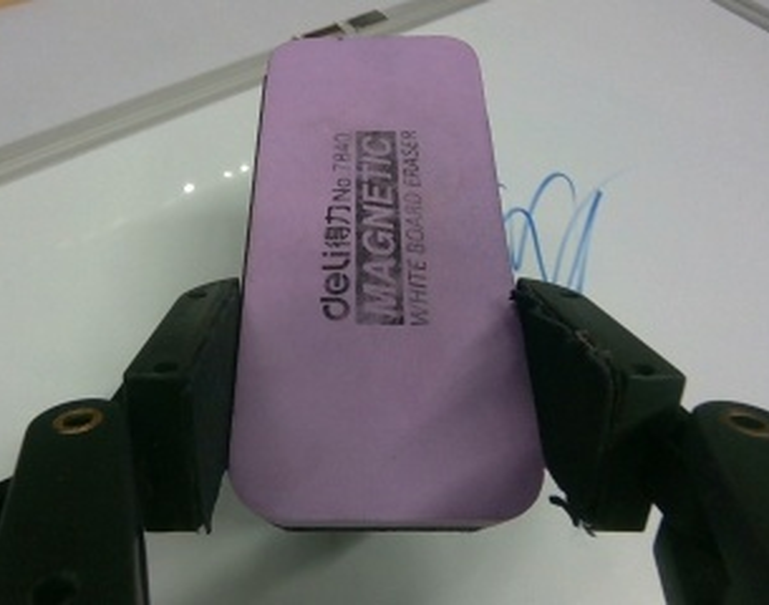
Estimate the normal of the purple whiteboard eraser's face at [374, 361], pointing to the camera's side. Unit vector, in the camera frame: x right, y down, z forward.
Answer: [0.09, -0.32, -0.94]
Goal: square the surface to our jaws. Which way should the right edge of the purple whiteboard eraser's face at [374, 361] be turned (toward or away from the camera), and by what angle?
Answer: turn it away from the camera by 1°
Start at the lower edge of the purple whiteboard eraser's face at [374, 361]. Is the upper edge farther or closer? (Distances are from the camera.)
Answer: farther
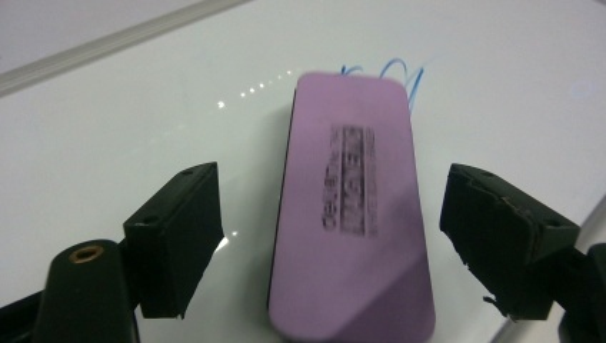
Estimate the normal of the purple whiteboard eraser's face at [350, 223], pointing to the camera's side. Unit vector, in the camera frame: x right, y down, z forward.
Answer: [0.04, -0.52, -0.85]
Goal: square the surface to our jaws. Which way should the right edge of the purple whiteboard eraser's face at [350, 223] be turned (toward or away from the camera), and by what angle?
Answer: turn it toward the camera by 2°
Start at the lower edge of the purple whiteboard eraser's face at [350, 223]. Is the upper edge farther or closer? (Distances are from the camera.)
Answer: farther
